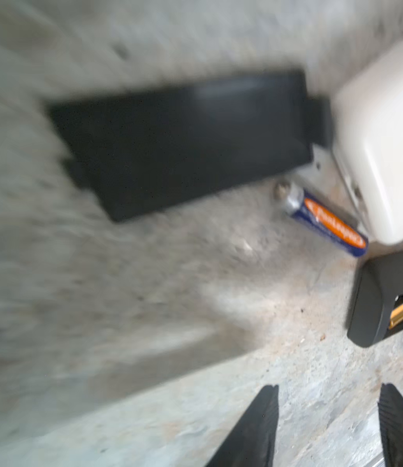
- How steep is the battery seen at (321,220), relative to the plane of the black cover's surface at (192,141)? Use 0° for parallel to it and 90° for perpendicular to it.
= 1°
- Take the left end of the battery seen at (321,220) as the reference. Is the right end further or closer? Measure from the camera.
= Further
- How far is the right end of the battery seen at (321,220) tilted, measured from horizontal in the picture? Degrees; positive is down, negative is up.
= 37
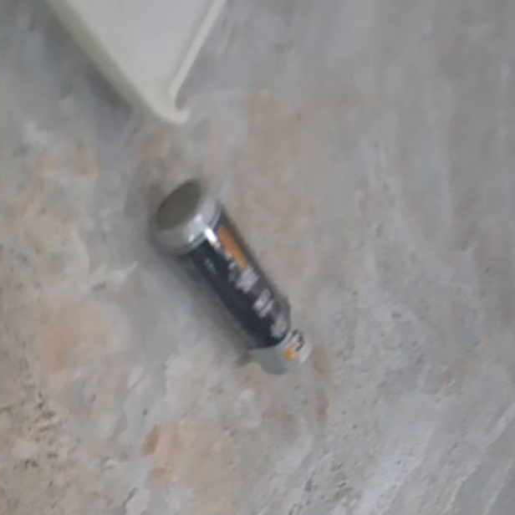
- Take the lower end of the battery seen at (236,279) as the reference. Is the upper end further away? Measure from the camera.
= No
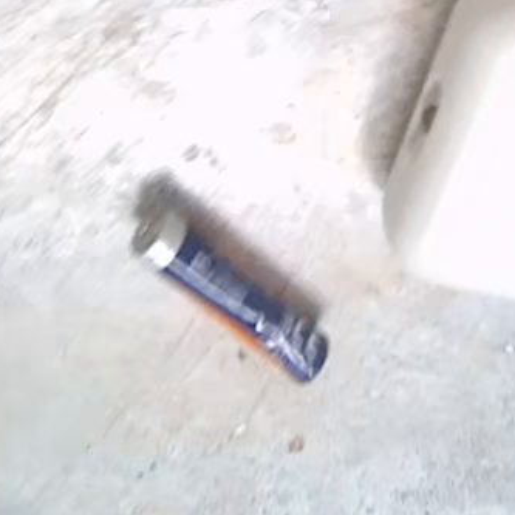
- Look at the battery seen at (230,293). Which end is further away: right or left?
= Right
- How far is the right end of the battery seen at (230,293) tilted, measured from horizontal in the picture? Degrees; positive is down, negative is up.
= 39
